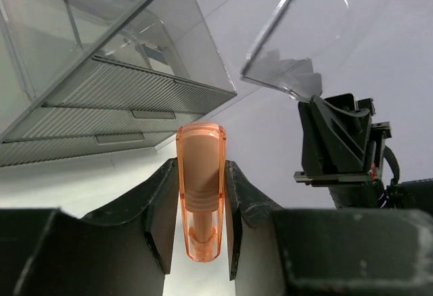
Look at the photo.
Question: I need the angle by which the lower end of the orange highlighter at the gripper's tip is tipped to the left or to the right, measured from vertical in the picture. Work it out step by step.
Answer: Ends: lower (203, 262); upper (198, 123)
Result: right by 2°

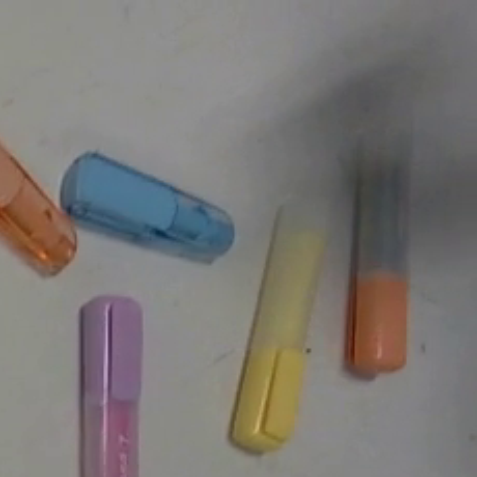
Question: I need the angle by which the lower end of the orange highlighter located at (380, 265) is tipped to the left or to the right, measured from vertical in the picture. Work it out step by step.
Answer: Ends: lower (377, 376); upper (383, 147)
Result: left by 2°

